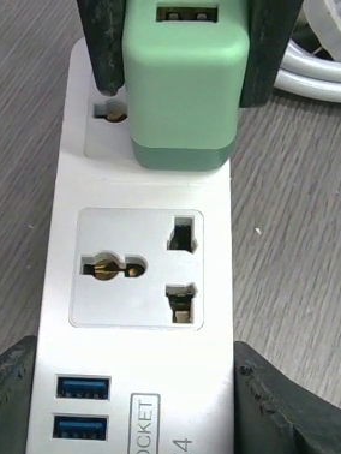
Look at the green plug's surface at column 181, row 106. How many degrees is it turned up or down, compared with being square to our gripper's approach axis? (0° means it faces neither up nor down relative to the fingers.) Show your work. Normal (right, down, forward): [-0.03, 0.88, -0.48]
Fingers: [-0.04, -0.68, 0.73]
Result: 19° down
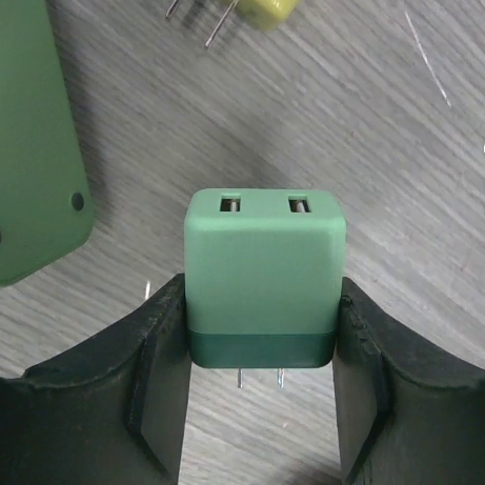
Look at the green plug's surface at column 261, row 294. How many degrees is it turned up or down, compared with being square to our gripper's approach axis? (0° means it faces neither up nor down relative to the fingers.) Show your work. Normal (right, down, forward): [-0.03, 0.33, -0.94]
Fingers: [0.03, -0.78, 0.63]
Result: 32° up
